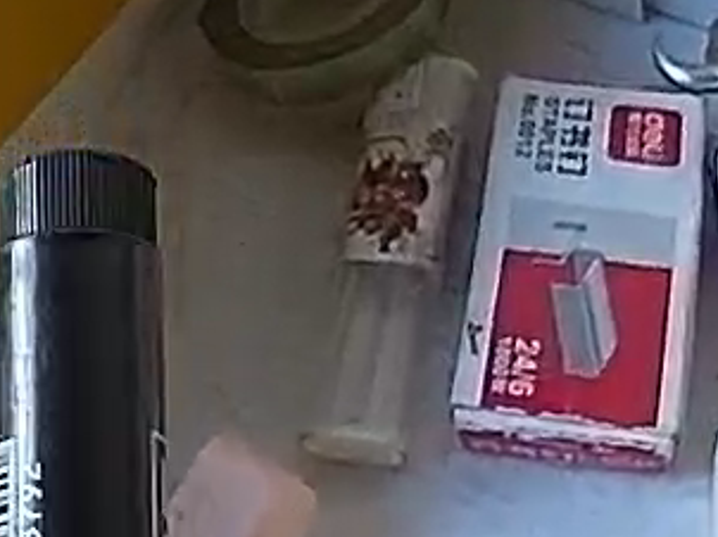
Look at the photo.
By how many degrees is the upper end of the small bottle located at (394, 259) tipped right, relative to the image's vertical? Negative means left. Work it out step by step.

Ends: upper (429, 51); lower (355, 466)
Result: 10

